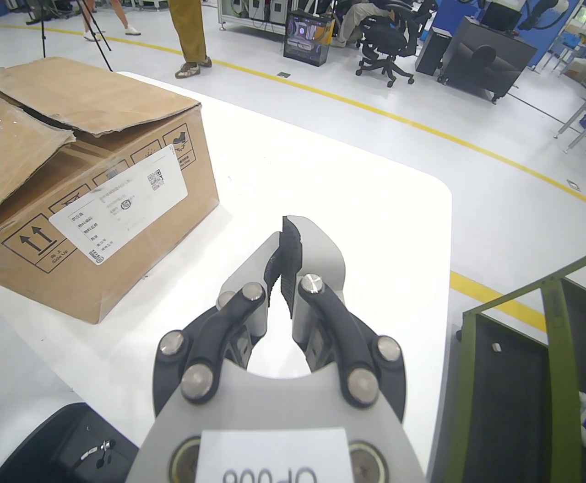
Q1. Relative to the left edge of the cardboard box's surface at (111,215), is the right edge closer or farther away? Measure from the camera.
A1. Farther away

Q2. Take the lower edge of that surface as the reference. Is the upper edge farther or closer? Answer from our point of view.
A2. Closer

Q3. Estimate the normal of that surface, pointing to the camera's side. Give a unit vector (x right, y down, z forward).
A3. (0.87, 0.45, -0.19)

